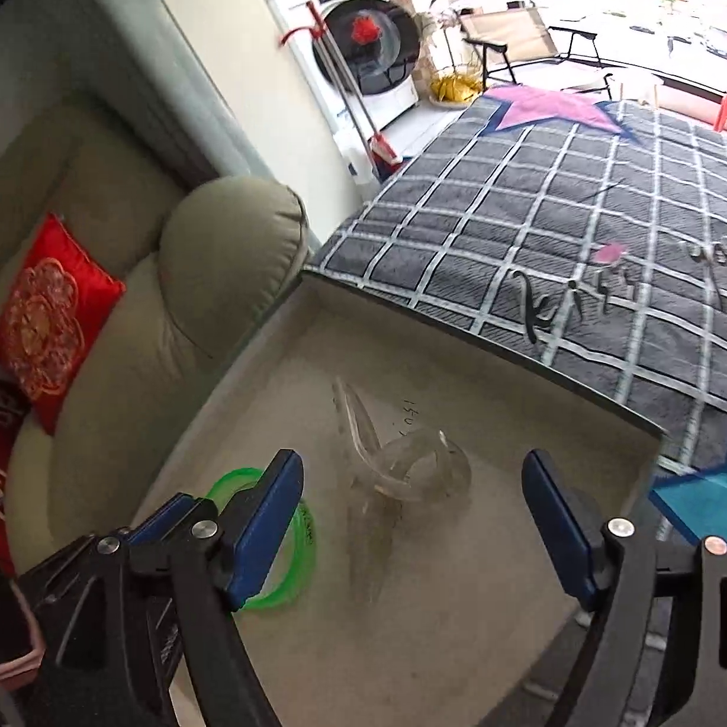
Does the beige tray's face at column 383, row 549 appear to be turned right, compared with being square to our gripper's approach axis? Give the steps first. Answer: Normal (right, down, forward): x=-0.38, y=-0.45, z=-0.81
Fingers: x=0.12, y=-0.26, z=0.96
Result: no
